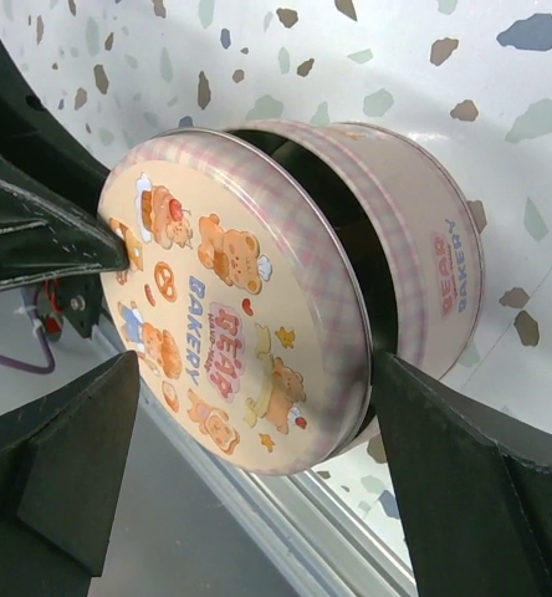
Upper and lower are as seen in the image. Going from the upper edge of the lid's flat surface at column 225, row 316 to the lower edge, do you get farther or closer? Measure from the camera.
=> Farther
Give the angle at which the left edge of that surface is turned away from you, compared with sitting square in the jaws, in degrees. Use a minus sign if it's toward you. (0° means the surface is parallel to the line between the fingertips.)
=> 44
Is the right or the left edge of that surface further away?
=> The left edge
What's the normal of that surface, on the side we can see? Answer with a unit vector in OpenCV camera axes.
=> x=-0.67, y=0.34, z=-0.66
